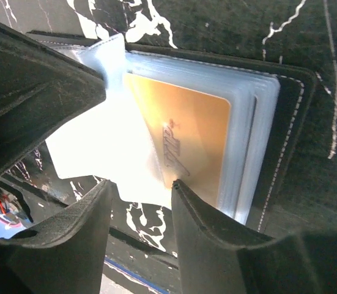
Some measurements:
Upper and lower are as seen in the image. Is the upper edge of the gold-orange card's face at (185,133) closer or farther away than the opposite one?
Closer
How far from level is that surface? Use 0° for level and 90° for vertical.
2°
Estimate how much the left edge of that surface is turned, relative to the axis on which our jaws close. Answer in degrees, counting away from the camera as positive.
34
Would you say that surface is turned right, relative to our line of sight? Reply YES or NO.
NO
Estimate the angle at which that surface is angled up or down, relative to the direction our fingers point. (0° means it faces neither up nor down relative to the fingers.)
7° up
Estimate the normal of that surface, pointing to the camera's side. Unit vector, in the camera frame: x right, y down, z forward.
x=-0.49, y=0.56, z=-0.67
